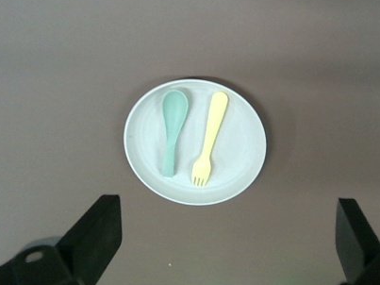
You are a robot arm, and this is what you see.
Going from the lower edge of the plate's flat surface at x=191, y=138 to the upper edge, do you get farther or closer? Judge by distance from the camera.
Closer
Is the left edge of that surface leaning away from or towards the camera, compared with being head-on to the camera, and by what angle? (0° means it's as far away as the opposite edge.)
Away by 10 deg
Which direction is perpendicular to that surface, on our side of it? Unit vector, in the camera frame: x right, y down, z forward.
x=-0.16, y=0.45, z=-0.88
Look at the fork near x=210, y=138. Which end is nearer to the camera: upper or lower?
Upper
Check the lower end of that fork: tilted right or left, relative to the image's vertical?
Left
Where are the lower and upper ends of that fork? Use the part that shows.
x=197, y=186 and x=222, y=91
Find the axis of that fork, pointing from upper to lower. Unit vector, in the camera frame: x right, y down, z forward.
x=-0.20, y=0.86, z=0.47
